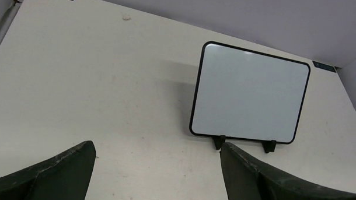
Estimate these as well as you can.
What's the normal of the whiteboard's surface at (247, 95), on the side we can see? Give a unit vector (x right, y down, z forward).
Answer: [0.29, 0.09, -0.95]
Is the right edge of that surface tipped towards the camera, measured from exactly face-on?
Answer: no
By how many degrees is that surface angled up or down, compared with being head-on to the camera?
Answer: down by 5°
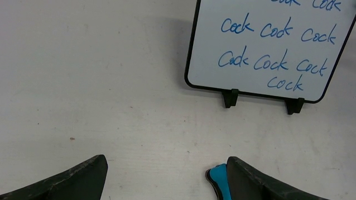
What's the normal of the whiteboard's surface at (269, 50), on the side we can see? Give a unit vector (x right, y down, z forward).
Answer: [0.21, 0.25, -0.95]
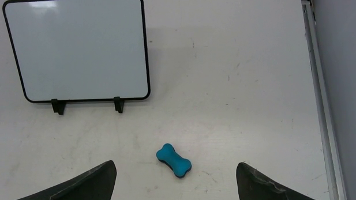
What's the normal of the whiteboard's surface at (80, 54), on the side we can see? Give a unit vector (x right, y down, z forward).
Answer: [-0.12, 0.14, -0.98]
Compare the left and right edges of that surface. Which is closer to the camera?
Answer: right
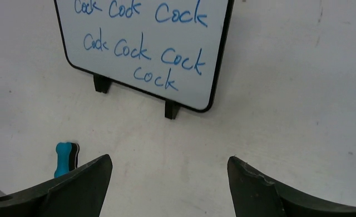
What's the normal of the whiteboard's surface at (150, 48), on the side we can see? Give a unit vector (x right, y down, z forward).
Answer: [-0.50, 0.38, -0.78]
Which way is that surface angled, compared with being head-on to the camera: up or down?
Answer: down
